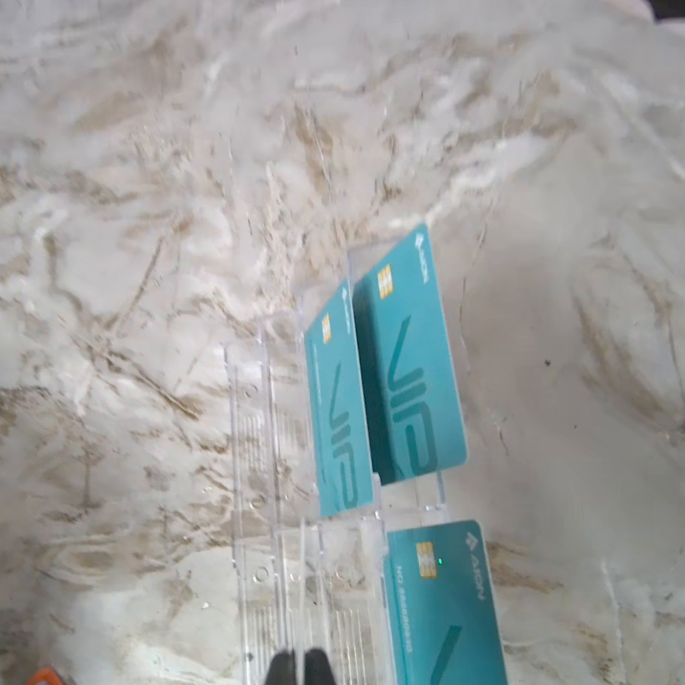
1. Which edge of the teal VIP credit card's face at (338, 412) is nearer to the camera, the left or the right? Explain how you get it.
Normal (right, down, forward): (-0.91, -0.06, -0.41)
Result: the right edge
